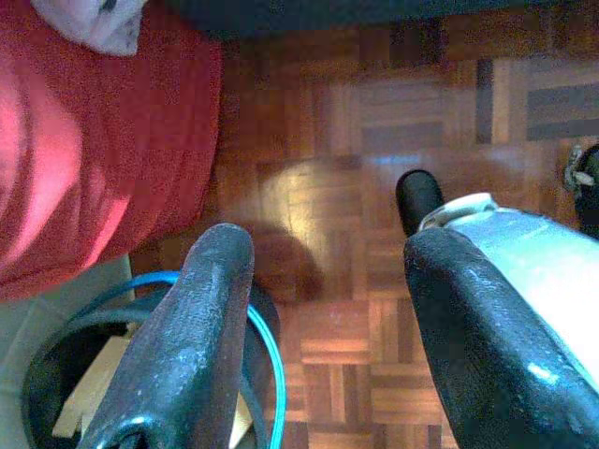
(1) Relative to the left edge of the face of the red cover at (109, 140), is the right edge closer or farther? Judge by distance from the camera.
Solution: farther
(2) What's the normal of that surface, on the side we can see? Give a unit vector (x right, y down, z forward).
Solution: x=0.97, y=0.15, z=-0.21
